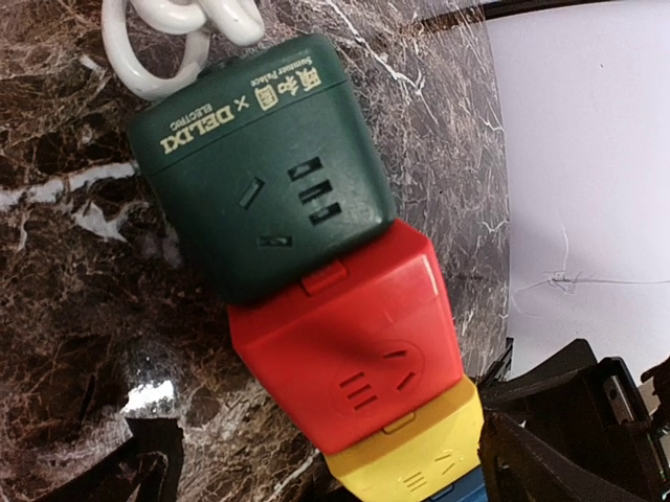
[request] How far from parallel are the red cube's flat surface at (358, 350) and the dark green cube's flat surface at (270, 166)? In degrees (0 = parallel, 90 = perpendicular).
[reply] 2°
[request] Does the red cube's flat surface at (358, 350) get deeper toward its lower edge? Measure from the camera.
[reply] Yep
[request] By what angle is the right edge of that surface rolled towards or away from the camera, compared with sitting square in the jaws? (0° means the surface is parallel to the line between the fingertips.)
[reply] Away from the camera by 16°
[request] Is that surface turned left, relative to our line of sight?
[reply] Nope
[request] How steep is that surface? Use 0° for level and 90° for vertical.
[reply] 39°
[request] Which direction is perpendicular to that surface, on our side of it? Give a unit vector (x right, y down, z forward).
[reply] [0.29, 0.34, -0.90]
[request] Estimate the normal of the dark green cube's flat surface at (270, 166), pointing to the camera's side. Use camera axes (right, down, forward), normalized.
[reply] [0.32, 0.34, -0.88]
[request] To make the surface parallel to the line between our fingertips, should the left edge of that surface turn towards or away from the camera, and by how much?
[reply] Turn it away from the camera by 18°
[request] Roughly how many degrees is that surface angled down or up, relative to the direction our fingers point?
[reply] Up by 3°
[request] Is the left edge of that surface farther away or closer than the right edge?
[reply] Closer
